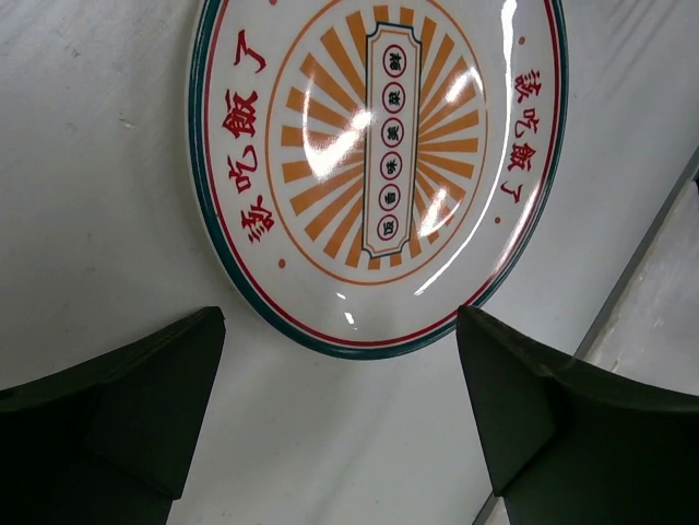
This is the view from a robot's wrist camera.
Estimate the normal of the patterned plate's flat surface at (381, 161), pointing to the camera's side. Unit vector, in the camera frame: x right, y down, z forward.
(0.58, 0.27, -0.77)

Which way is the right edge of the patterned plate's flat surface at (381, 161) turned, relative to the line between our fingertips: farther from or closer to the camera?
Farther.

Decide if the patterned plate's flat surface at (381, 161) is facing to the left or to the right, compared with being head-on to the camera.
Right.

